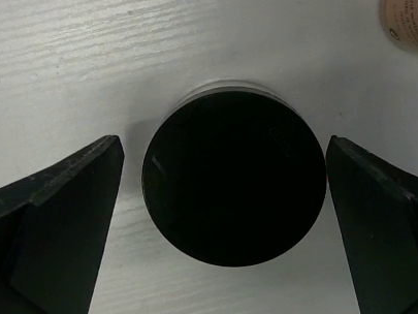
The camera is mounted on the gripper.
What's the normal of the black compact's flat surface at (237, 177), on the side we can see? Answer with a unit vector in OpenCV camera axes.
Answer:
x=-0.04, y=0.31, z=-0.95
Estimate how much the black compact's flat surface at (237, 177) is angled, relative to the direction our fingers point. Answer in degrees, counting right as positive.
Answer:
1
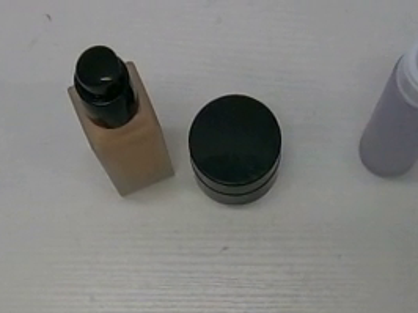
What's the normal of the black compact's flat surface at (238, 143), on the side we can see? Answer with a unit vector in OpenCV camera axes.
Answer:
x=-0.06, y=-0.34, z=-0.94
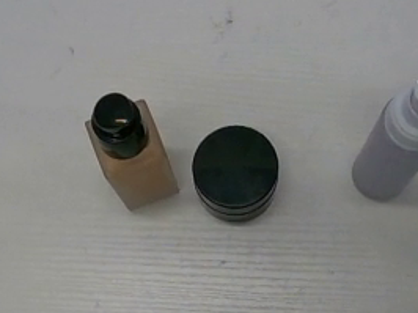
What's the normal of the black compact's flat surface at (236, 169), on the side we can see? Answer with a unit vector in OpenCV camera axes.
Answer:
x=-0.06, y=-0.32, z=-0.95
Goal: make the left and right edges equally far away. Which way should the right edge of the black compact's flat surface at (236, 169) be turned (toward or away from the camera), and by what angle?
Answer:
Turn it 1 degree away from the camera
